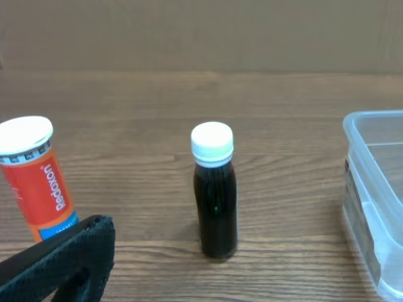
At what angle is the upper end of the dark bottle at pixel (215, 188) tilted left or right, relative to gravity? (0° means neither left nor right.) 1° right
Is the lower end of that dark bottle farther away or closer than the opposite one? farther away
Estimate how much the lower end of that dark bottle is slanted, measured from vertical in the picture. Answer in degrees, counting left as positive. -3
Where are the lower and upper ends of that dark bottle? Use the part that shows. (219, 259) and (213, 122)
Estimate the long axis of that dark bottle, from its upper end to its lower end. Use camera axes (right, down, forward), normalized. x=0.06, y=0.88, z=0.47
